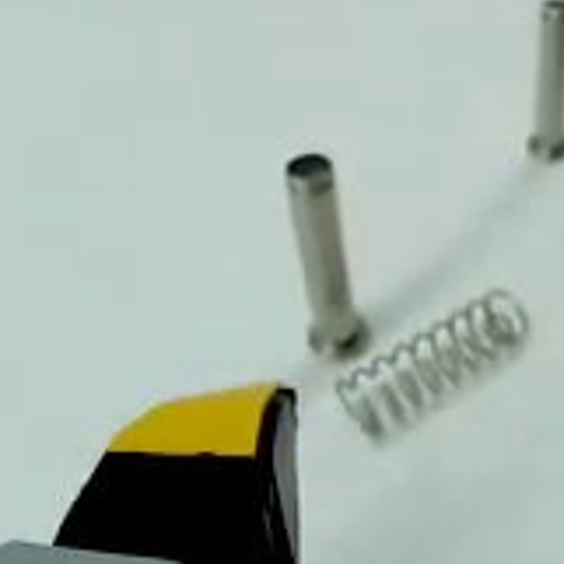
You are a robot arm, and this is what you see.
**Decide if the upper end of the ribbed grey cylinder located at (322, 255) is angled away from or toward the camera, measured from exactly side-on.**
Toward

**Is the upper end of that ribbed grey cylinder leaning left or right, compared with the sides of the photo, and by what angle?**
10 degrees left

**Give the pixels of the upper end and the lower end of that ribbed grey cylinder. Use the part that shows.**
(305, 155) and (343, 355)

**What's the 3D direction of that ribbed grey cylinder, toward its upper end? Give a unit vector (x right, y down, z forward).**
[-0.16, -0.70, -0.70]

